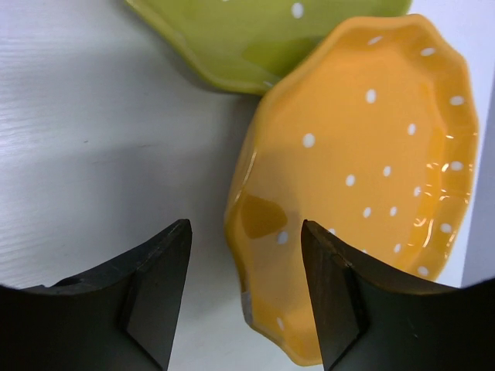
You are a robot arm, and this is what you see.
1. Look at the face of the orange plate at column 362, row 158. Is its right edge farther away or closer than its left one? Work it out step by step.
Normal (right, down, forward): [0.51, 0.24, -0.82]
Result: Farther away
